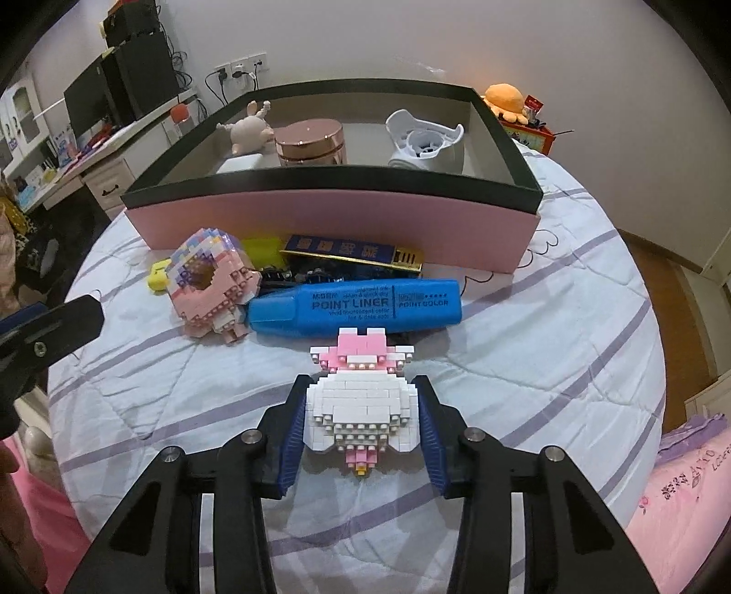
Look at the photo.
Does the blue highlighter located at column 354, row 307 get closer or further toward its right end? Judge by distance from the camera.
closer
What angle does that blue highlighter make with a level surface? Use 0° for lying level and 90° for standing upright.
6 degrees
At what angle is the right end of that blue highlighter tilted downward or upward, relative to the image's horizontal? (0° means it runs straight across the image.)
upward by 4 degrees
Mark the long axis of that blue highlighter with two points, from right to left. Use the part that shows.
column 461, row 300 and column 246, row 315
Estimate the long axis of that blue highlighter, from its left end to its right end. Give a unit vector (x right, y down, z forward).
[0.99, -0.07, -0.12]
